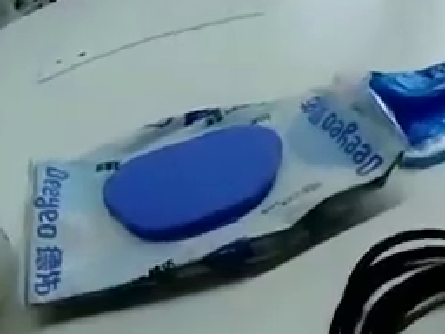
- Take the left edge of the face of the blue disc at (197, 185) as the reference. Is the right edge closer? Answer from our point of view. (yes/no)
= yes
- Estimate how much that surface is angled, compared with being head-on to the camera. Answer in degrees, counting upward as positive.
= 47
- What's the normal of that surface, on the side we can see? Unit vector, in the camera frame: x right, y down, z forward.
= [-0.14, -0.76, -0.64]
